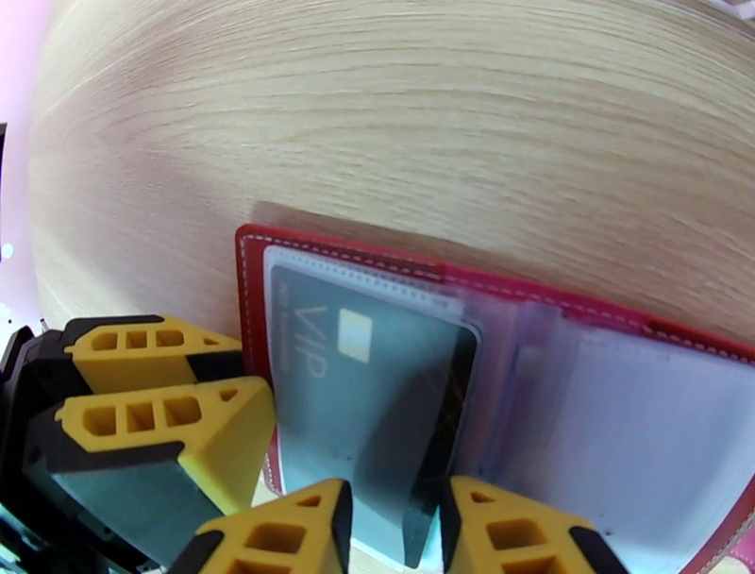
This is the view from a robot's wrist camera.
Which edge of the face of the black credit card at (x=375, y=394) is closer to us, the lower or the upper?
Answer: Upper.
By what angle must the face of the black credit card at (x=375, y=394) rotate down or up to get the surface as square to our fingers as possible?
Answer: Turn it down by 11 deg.
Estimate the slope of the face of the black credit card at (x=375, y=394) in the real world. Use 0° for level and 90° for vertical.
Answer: 2 deg.
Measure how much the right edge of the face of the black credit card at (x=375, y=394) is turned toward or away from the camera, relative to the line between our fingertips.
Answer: Toward by 29 deg.
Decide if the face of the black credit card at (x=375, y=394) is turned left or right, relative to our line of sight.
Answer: Left.
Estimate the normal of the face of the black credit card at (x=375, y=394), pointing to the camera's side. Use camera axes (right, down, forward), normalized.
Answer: (-0.52, 0.24, -0.82)
